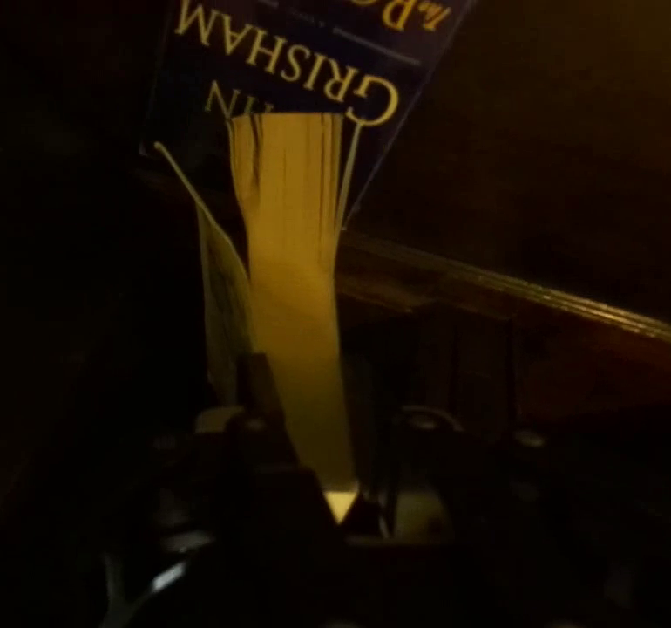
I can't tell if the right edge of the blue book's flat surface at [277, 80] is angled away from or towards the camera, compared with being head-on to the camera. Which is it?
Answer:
towards
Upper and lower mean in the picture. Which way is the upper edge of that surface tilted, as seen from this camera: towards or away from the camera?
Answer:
towards
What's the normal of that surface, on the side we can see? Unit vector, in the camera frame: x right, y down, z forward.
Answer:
(-0.14, 0.69, -0.71)
